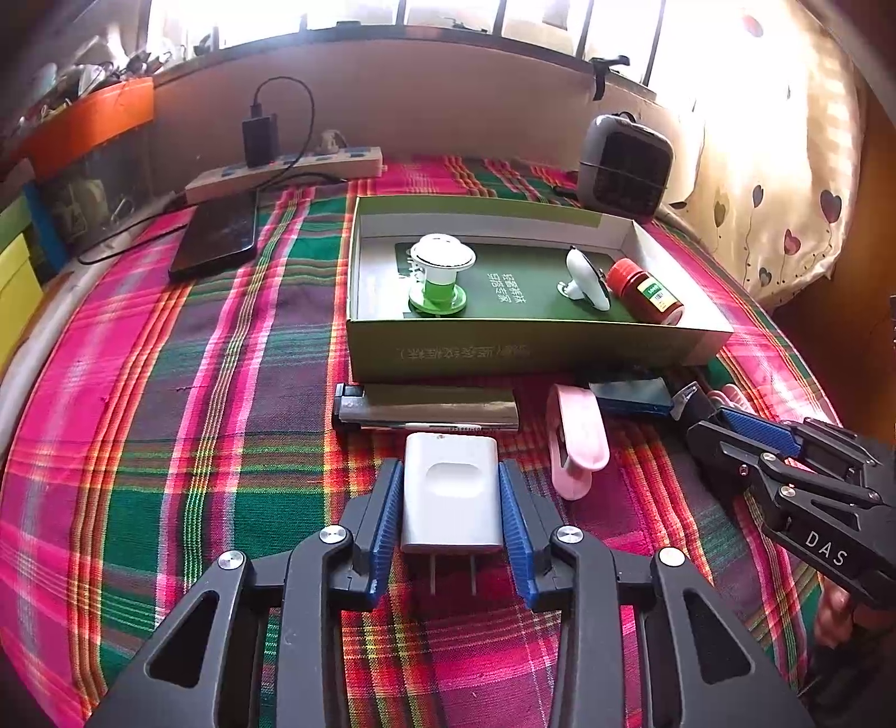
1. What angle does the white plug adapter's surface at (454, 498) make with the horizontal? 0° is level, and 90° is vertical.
4 degrees.
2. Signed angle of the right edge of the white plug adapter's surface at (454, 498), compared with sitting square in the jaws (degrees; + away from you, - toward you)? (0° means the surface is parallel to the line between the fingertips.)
5
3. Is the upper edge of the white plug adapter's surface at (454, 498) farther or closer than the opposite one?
Farther.
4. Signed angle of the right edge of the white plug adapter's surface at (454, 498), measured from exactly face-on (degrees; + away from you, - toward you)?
7
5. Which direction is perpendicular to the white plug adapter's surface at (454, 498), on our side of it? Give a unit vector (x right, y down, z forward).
[0.10, -0.62, -0.78]
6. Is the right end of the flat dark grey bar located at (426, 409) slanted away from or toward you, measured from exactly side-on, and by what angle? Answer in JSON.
{"direction": "away", "degrees": 5}
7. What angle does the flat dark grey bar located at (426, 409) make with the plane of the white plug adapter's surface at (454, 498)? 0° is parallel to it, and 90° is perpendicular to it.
1 degree.
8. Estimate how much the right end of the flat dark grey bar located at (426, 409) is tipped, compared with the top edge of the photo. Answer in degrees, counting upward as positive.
0
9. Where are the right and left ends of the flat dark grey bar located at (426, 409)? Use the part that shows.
(518, 409) and (333, 407)
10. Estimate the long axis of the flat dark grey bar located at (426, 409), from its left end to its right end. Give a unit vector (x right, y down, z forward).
[0.99, 0.02, 0.14]
